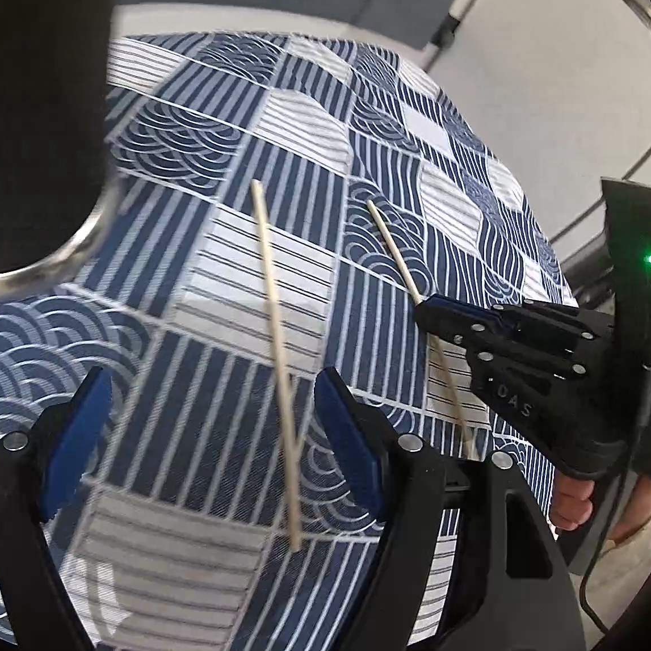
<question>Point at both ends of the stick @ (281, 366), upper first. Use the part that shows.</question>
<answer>(254, 180) and (295, 551)</answer>
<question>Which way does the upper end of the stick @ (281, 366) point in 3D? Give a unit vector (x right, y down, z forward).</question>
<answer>x=-0.17, y=-0.94, z=0.28</answer>
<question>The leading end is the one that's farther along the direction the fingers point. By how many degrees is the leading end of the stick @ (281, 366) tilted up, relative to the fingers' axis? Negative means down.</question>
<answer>49</answer>
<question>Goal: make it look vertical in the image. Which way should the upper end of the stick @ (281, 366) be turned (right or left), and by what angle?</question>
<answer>turn it right by 6°</answer>
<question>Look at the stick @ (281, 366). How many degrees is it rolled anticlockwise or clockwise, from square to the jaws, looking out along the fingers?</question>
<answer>anticlockwise by 4°</answer>
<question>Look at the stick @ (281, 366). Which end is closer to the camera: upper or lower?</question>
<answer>the lower end</answer>
